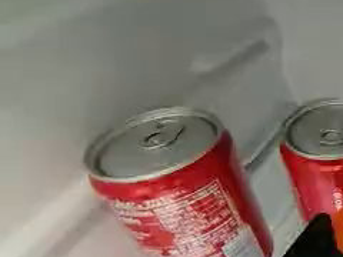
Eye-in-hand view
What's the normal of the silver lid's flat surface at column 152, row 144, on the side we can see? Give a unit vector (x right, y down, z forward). [-0.35, -0.76, -0.55]
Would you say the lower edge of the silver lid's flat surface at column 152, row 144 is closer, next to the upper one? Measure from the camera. yes
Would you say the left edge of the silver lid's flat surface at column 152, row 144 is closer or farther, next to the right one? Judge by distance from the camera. farther
